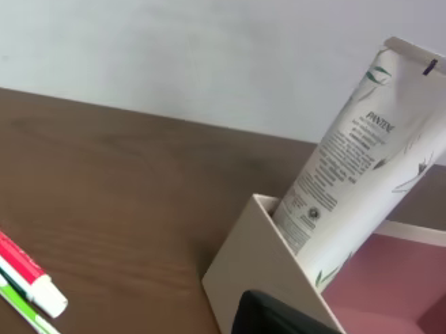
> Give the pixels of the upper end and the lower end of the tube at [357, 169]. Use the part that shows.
[427, 42] and [298, 280]
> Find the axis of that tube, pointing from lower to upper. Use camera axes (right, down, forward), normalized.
[0.36, -0.91, -0.18]
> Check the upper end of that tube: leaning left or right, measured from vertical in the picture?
Right
